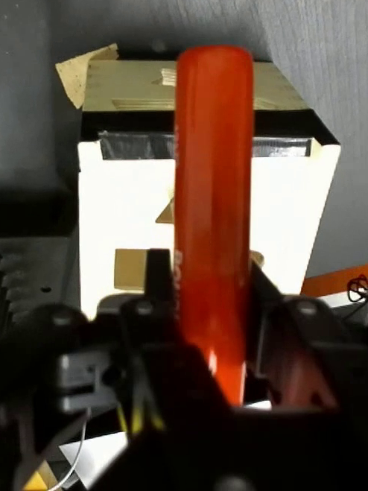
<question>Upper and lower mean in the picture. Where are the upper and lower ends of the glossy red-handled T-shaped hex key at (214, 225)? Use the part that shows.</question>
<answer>(213, 46) and (215, 405)</answer>
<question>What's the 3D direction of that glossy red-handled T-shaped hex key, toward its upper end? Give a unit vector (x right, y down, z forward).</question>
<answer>[-0.01, -0.99, -0.10]</answer>
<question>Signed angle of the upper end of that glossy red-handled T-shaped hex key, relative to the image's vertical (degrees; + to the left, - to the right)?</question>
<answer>0</answer>
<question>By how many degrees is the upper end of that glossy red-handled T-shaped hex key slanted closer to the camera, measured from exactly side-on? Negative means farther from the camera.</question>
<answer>4</answer>
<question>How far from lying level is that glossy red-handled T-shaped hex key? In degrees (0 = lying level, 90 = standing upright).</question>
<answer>30°.</answer>
